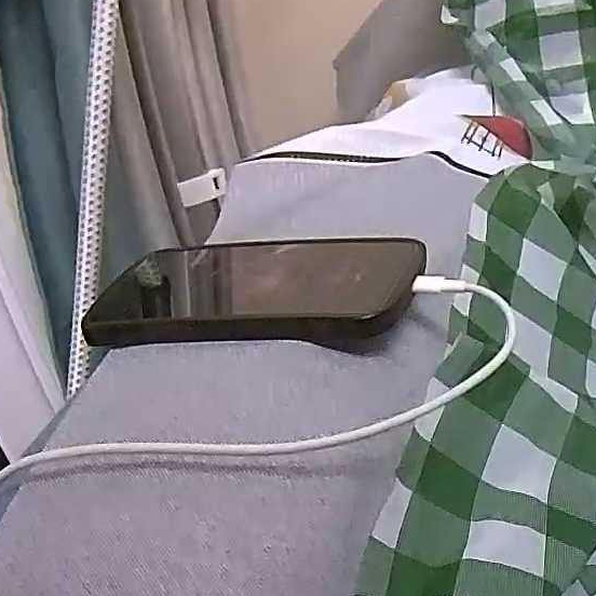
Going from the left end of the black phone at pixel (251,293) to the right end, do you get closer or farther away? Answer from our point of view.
closer
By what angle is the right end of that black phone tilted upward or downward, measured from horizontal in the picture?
4 degrees upward
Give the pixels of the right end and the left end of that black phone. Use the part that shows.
(424,286) and (82,310)
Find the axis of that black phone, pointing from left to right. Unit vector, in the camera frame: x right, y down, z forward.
[0.95, -0.01, -0.32]
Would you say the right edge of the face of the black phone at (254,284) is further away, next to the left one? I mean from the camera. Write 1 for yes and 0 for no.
0
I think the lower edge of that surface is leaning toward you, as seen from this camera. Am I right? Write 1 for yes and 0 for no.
1
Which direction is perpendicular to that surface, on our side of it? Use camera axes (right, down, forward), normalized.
[-0.17, -0.87, -0.46]
